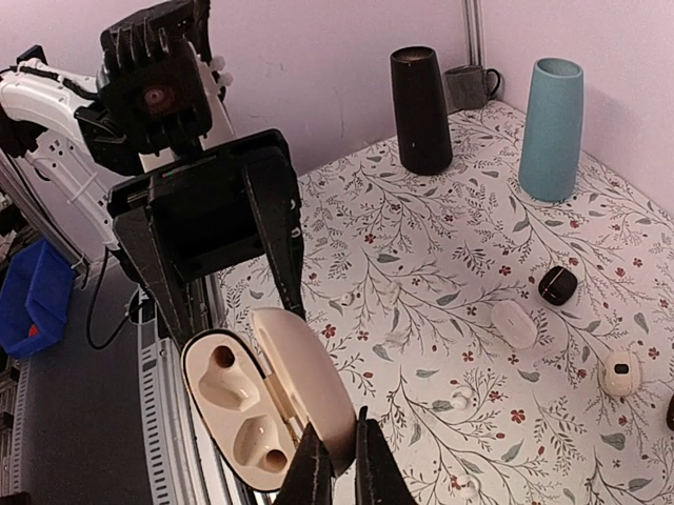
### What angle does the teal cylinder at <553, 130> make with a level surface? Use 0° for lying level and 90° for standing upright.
89°

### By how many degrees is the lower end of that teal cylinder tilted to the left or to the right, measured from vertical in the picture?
8° left

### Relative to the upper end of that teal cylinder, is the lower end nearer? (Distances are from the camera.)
No

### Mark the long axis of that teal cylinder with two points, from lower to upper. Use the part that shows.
<542, 200> and <560, 59>

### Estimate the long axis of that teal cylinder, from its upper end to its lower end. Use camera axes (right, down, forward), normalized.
x=0.23, y=0.65, z=0.72

